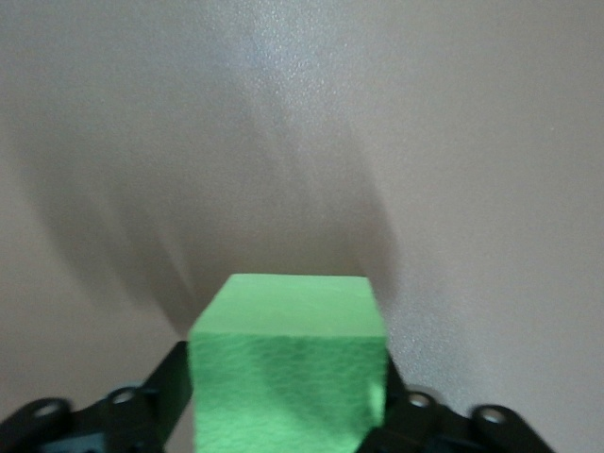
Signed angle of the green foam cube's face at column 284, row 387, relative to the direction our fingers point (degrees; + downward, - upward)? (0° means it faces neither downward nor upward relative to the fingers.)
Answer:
3
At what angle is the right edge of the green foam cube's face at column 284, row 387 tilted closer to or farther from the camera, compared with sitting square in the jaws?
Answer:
farther by 1°
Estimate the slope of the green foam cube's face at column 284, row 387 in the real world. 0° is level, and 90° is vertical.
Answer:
3°
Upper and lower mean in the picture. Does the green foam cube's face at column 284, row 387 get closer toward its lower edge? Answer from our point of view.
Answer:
no
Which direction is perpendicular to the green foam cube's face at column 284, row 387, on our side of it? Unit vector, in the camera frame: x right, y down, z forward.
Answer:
[0.02, 0.13, -0.99]
